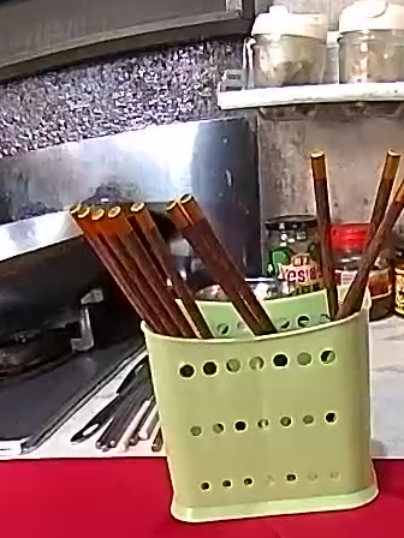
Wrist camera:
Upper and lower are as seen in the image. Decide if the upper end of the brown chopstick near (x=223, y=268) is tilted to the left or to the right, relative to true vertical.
Left.
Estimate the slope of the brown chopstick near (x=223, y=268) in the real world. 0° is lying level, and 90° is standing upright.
56 degrees.
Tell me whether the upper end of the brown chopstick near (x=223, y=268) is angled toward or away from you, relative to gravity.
Toward.
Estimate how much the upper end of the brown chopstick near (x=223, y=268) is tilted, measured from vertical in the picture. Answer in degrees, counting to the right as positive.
-35
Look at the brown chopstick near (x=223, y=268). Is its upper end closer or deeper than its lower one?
Closer.
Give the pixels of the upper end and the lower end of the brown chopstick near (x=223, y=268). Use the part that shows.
(x=176, y=200) and (x=270, y=337)
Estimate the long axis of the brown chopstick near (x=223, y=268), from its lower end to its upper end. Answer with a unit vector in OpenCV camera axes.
[-0.49, -0.68, -0.55]
